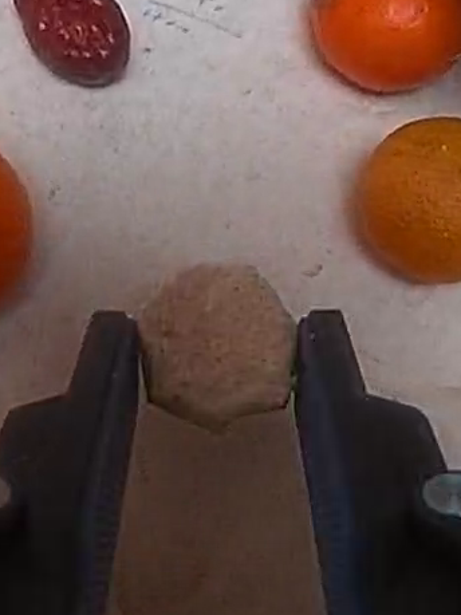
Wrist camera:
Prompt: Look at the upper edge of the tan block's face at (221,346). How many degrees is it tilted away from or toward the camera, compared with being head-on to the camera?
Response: 8° away from the camera

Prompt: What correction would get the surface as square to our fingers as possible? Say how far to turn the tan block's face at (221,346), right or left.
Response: 0°

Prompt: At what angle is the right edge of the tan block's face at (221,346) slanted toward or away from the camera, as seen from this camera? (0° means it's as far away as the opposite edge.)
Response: 2° away from the camera

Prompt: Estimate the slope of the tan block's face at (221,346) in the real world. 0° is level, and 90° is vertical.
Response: 12°

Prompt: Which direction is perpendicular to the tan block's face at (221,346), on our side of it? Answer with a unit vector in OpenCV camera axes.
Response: x=0.04, y=-0.19, z=-0.98

